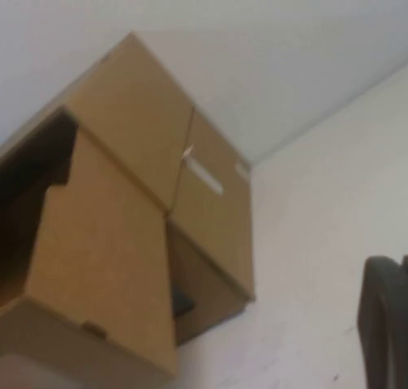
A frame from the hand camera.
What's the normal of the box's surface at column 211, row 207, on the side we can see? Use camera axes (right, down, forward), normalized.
x=0.77, y=-0.52, z=-0.37
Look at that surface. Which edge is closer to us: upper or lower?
lower
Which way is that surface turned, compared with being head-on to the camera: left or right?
right
